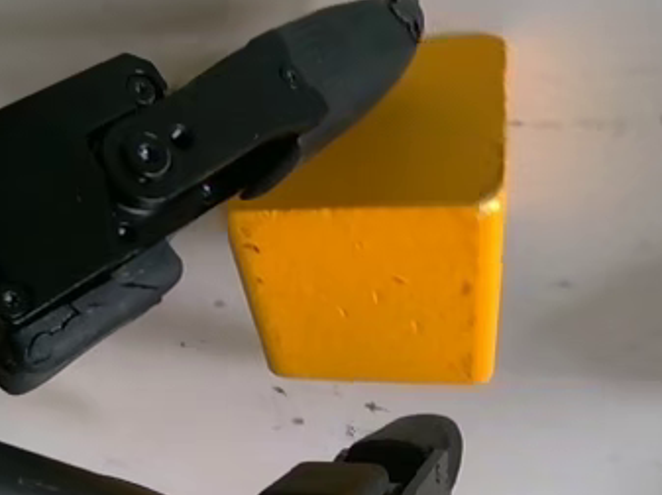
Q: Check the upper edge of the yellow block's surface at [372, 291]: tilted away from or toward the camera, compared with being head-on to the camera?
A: Toward
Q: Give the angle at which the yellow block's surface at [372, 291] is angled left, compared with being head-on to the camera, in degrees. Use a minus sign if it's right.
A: 5
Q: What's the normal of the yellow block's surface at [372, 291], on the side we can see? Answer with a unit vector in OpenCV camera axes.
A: x=-0.10, y=0.61, z=-0.78
